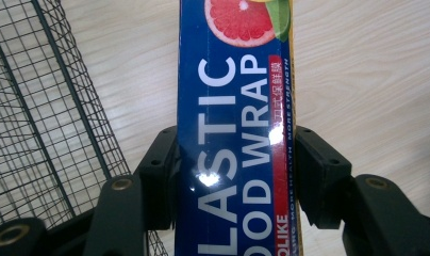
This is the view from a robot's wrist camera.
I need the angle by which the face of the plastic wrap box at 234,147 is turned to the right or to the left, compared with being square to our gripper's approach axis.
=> 7° left
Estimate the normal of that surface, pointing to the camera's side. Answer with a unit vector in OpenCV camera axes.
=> [-0.09, -0.15, -0.98]
